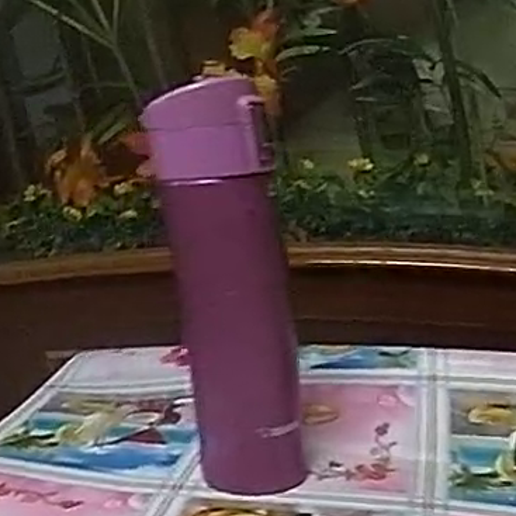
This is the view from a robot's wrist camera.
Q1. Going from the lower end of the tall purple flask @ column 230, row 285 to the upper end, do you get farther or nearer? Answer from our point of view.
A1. Nearer

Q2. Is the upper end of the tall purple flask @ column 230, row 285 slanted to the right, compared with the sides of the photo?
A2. No

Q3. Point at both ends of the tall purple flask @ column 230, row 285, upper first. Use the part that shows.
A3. column 192, row 77 and column 251, row 496

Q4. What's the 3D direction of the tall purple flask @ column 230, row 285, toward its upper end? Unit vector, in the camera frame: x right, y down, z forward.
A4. [-0.09, -0.98, -0.19]

